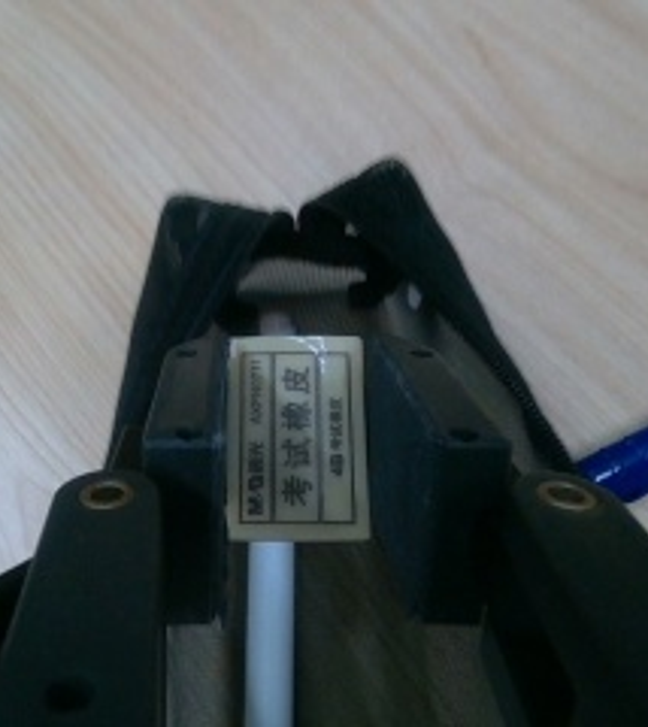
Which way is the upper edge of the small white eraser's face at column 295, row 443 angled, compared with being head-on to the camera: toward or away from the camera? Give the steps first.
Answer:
Normal (right, down, forward): [0.13, -0.34, -0.93]
Result: Away.
